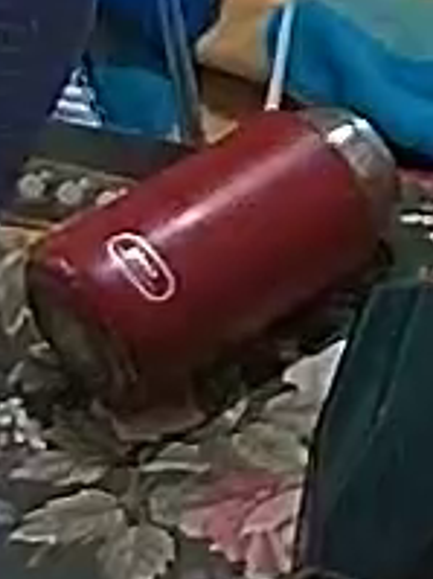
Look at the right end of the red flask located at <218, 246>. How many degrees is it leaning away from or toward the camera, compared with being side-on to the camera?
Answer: Away by 27 deg
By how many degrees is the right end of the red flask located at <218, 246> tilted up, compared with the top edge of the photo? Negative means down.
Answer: 31
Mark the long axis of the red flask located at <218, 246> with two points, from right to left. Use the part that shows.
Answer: <384, 142> and <52, 345>
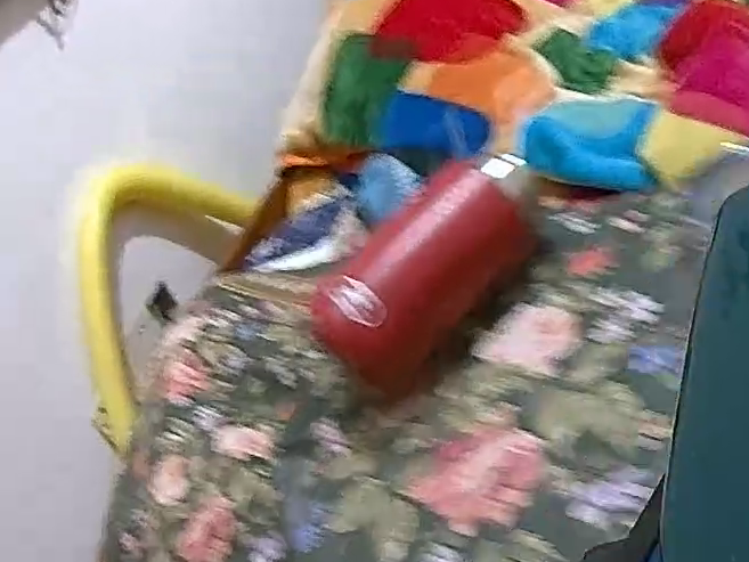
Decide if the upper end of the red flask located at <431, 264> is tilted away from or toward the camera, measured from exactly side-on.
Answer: Away
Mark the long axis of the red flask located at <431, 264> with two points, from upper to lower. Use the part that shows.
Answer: <530, 170> and <341, 365>
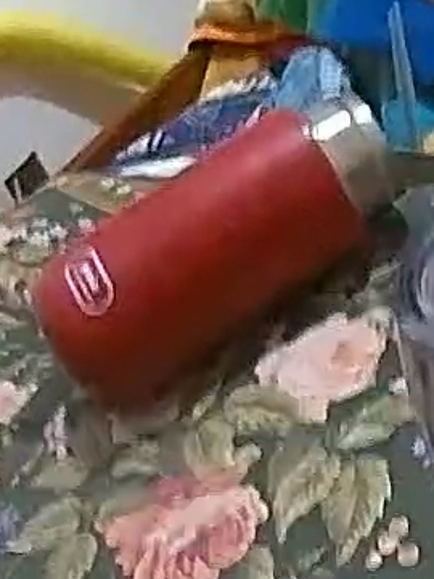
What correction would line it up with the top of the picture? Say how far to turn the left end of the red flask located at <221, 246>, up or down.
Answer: Turn it up by 37 deg
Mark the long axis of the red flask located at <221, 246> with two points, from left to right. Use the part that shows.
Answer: <67, 370> and <385, 134>
